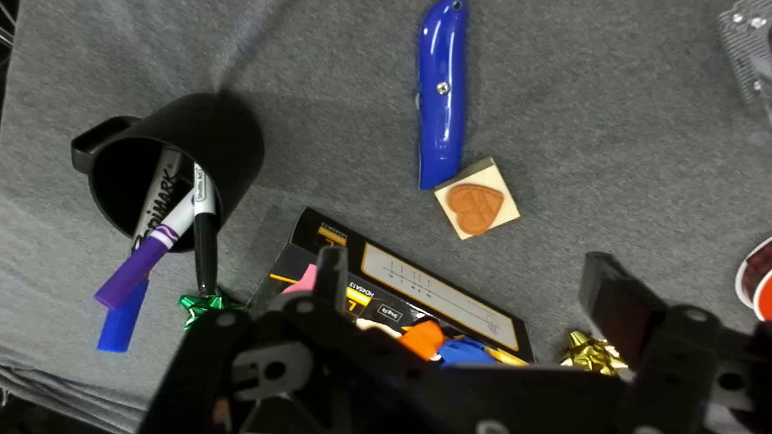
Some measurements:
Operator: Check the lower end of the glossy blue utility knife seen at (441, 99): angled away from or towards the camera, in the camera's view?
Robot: Away from the camera
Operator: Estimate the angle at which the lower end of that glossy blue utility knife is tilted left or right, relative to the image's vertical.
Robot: Left by 1°
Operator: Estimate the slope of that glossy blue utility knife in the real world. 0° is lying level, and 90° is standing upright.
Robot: 1°
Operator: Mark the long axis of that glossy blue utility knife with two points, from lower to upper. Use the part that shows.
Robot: (440, 189) and (442, 0)
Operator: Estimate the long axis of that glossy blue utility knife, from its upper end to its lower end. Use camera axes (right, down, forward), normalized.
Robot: [0.06, 0.85, 0.53]
